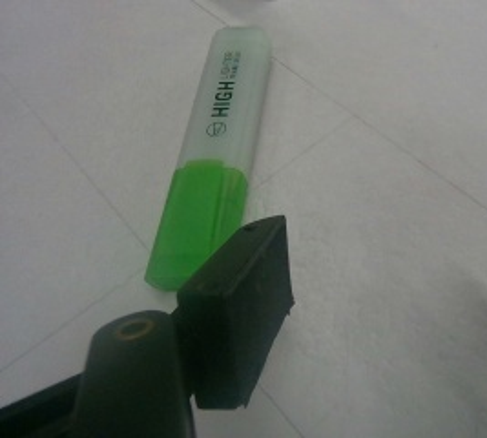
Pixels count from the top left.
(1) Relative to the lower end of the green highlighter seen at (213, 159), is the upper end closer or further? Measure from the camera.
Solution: further
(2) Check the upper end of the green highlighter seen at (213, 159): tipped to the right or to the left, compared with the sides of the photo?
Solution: right
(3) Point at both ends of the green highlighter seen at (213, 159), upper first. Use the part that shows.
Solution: (246, 23) and (181, 292)
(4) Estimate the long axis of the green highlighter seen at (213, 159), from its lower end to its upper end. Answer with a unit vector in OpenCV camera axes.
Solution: (0.14, -0.86, 0.49)
